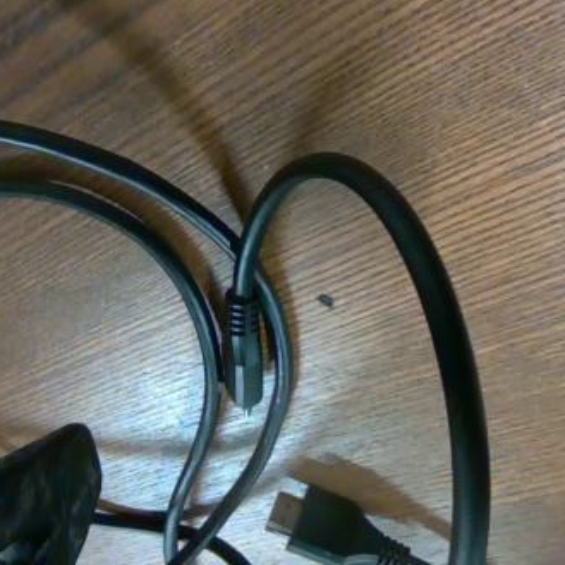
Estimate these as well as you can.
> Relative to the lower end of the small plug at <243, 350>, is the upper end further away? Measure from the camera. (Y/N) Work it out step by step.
Ends: upper <241, 290>; lower <245, 413>
Axis, lower to upper (right, down, forward): (0.01, -0.85, -0.52)
Result: N
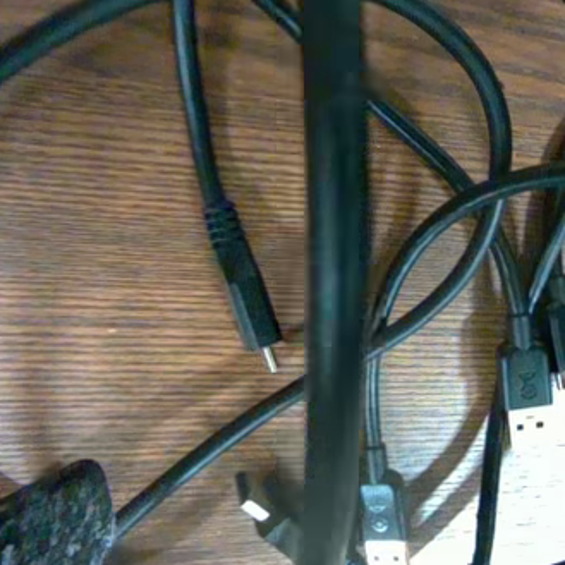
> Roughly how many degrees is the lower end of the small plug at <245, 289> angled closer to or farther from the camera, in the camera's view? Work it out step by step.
Ends: lower <274, 372>; upper <215, 204>
Axis, upper to lower (right, down, forward): (0.32, 0.95, 0.06)
Result: 3 degrees farther.
